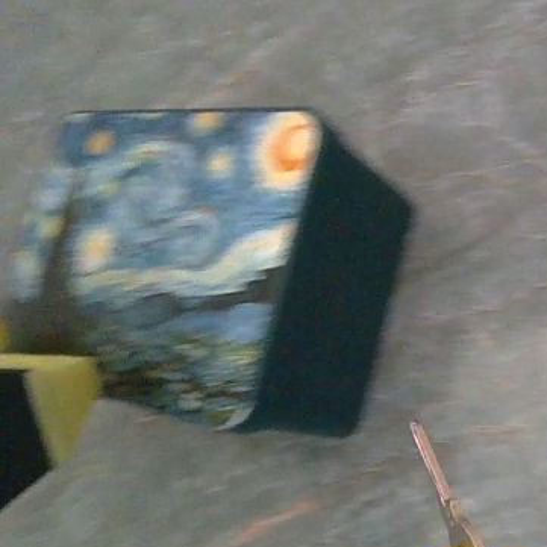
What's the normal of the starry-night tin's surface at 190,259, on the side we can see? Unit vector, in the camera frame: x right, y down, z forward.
x=-0.66, y=-0.29, z=-0.69
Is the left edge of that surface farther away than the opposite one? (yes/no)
Yes.
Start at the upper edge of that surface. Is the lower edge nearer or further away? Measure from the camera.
Nearer.
